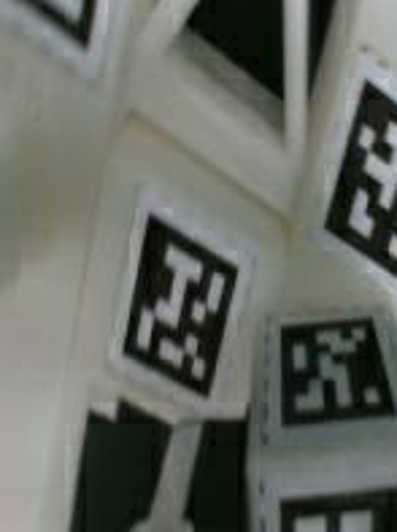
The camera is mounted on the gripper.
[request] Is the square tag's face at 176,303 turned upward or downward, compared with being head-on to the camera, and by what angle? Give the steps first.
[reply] Normal (right, down, forward): x=-0.15, y=0.40, z=-0.90
Result: downward by 27°
